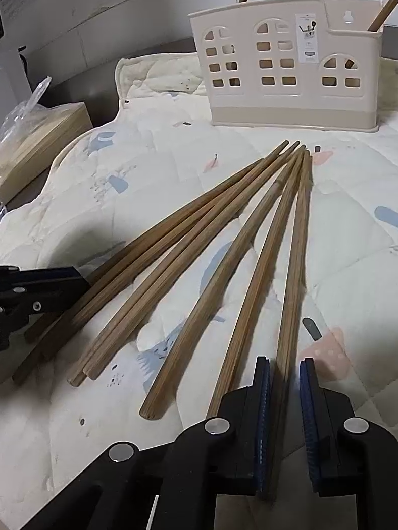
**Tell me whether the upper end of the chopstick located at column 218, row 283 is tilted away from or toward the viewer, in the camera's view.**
Away.

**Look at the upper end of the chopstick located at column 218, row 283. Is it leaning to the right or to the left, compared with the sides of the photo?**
Right.

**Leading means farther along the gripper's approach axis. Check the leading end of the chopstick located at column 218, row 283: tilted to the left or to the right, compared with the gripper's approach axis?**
Right.

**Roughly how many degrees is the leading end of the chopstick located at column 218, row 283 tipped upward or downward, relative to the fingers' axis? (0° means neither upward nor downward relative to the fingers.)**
37 deg up.

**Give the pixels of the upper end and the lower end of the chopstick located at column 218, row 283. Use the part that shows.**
column 300, row 152 and column 146, row 419

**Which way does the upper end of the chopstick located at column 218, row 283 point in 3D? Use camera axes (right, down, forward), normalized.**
(0.47, -0.70, 0.54)

